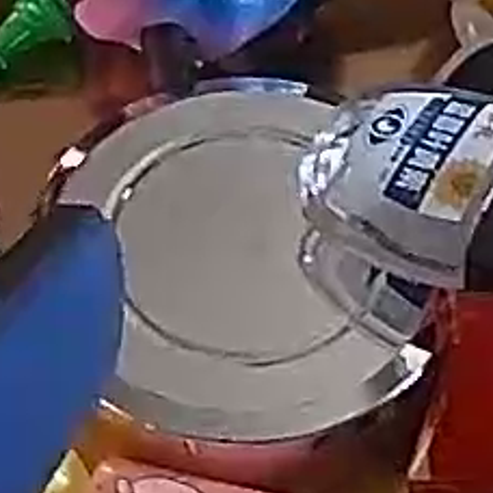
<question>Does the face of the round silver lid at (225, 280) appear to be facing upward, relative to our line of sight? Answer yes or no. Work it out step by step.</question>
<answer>Normal (right, down, forward): x=-0.05, y=-0.52, z=-0.85
Result: yes</answer>
